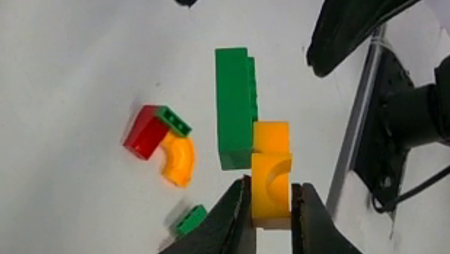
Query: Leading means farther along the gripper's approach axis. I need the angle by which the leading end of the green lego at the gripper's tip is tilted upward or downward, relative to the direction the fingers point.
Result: Upward by 17°.
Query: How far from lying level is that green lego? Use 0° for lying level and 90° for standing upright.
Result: 1°.
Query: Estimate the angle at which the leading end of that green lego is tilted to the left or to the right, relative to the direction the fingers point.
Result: To the left by 3°.
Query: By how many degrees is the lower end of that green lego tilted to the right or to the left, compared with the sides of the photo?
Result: 0°.
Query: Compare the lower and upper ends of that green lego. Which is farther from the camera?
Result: The upper end.
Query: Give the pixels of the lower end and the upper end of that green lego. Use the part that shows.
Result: (236, 169) and (236, 48)
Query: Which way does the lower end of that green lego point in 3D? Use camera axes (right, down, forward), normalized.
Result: (-0.01, 0.92, -0.39)
